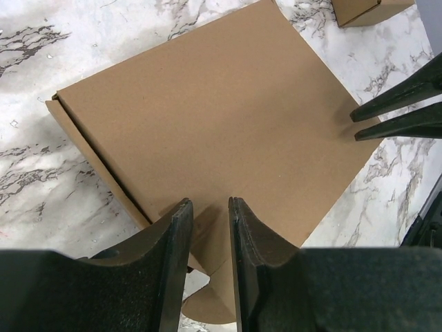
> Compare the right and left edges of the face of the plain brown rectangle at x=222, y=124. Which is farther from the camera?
The right edge.
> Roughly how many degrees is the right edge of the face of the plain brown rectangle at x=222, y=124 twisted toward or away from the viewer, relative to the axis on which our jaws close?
Away from the viewer by 20°.
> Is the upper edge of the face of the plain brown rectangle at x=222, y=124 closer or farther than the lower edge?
Farther.
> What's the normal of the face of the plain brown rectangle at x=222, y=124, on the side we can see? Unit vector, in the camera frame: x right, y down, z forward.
x=0.35, y=-0.31, z=-0.89
